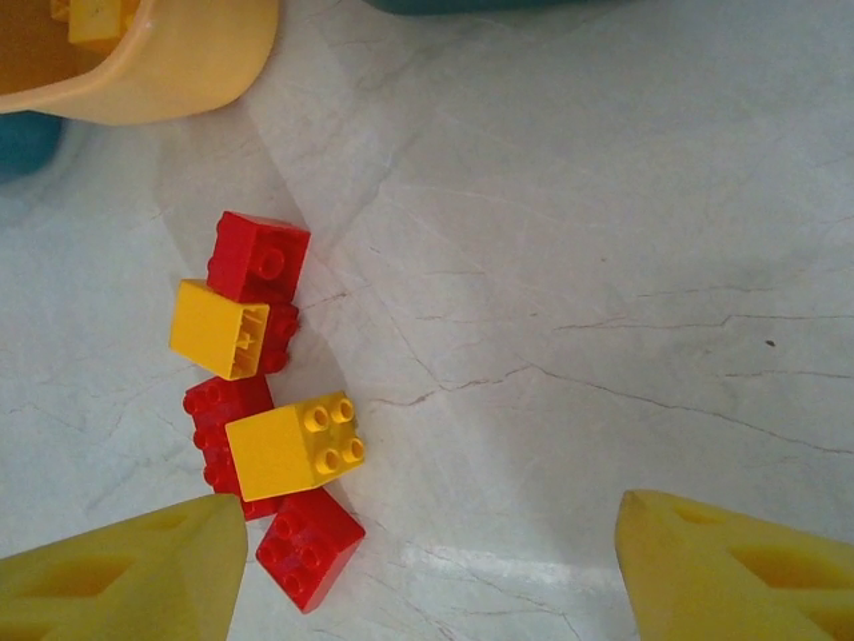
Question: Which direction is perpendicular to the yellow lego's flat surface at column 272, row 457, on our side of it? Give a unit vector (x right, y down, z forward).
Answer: [-0.45, 0.05, -0.89]

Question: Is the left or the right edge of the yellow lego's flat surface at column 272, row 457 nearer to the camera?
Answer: Right.

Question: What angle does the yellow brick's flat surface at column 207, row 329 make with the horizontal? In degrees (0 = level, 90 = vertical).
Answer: 0 degrees.

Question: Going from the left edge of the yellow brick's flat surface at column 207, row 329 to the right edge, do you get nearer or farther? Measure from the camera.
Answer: Nearer.

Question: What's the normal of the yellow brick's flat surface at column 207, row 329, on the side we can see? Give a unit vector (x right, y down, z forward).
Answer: [-0.46, 0.04, -0.89]

